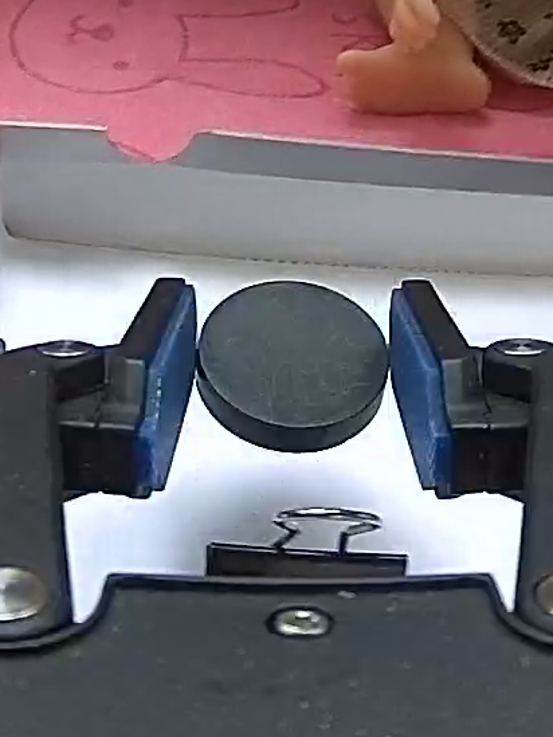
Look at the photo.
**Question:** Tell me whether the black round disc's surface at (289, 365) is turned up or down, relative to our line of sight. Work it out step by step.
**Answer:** Normal (right, down, forward): x=0.03, y=-0.63, z=-0.78
Result: up

